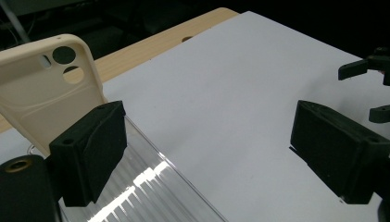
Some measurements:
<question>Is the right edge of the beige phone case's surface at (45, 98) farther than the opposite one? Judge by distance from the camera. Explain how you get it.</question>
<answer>Normal (right, down, forward): (0.71, 0.53, -0.47)
Result: yes</answer>
